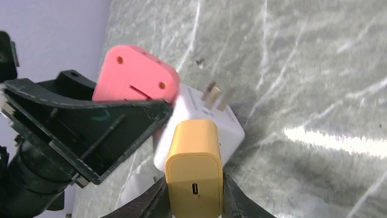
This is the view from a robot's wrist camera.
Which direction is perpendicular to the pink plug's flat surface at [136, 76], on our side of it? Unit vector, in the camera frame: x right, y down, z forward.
(-0.16, 0.28, -0.95)
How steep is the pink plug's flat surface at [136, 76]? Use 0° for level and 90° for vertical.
54°.
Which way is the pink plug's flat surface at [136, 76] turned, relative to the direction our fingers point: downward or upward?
Up.
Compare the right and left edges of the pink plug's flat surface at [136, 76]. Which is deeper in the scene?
Left.
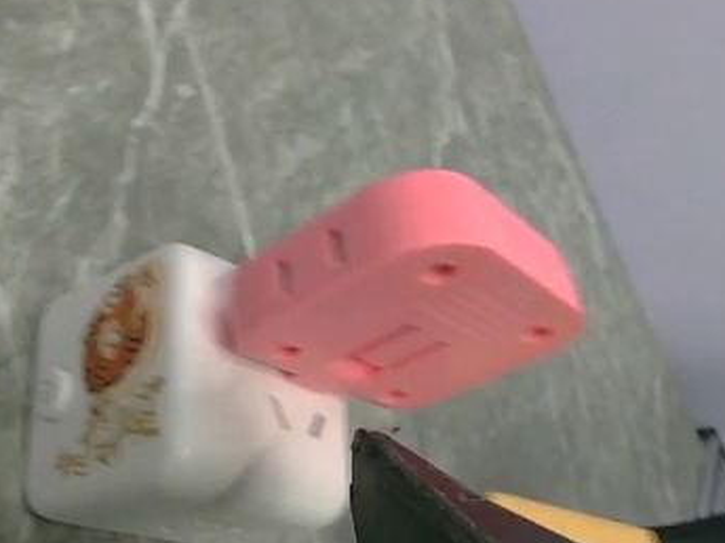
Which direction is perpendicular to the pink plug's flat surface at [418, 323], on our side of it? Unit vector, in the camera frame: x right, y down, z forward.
(0.18, 0.83, -0.52)
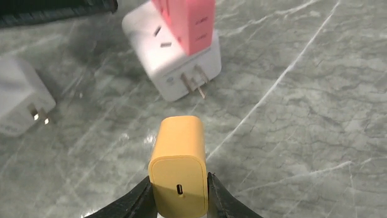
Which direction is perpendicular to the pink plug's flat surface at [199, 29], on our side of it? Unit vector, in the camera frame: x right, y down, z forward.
(0.44, 0.82, -0.36)
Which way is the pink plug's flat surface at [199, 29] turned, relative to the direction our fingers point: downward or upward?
Down.
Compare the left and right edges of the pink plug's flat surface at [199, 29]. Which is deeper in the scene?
Right.
